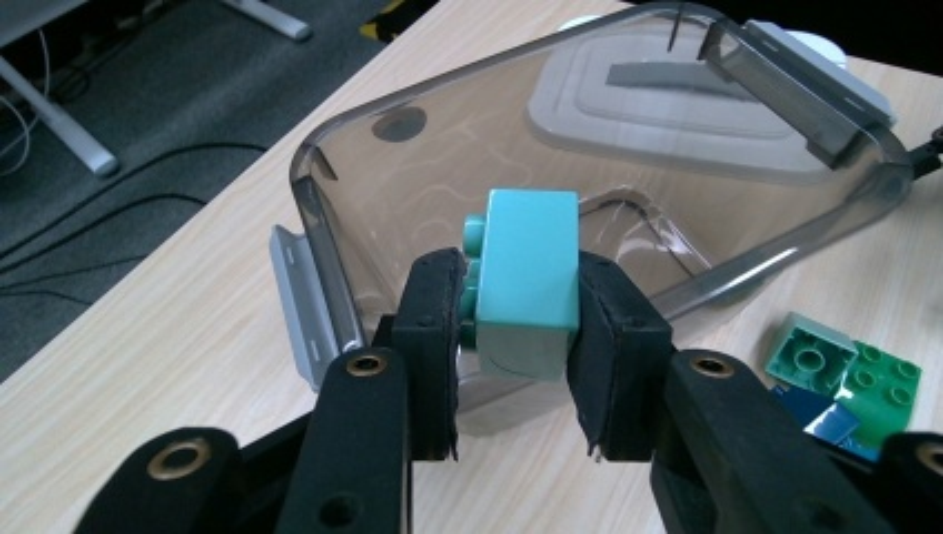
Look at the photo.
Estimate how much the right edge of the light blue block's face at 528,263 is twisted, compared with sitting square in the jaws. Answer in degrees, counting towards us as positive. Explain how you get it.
Normal (right, down, forward): (-0.02, -0.53, -0.85)
Line between the fingertips: (1.00, 0.00, 0.00)
Result: 1
